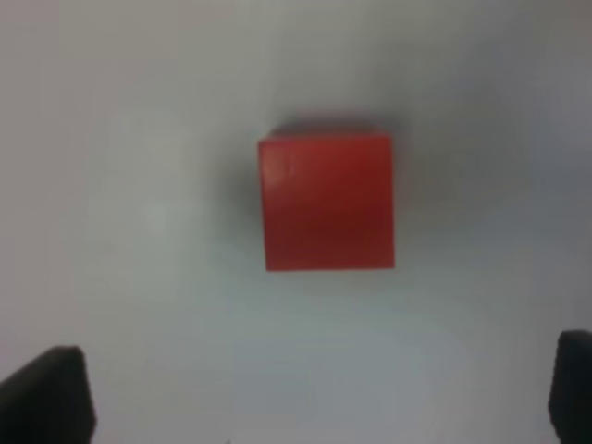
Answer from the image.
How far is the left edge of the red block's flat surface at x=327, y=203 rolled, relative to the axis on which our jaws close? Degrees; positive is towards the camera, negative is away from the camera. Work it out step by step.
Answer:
Normal (right, down, forward): x=-0.06, y=0.18, z=-0.98
Line between the fingertips: x=1.00, y=0.01, z=0.03
Result: -5
